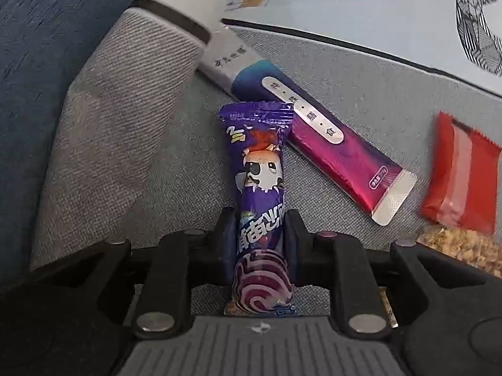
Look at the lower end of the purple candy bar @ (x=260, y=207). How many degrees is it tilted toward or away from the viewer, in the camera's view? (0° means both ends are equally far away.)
Toward by 16 deg
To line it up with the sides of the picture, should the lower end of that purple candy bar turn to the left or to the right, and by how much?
Turn it left by 5 deg
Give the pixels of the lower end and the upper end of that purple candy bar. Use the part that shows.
(x=269, y=313) and (x=251, y=101)
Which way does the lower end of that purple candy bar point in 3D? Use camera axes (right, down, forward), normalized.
x=0.07, y=0.95, z=-0.30
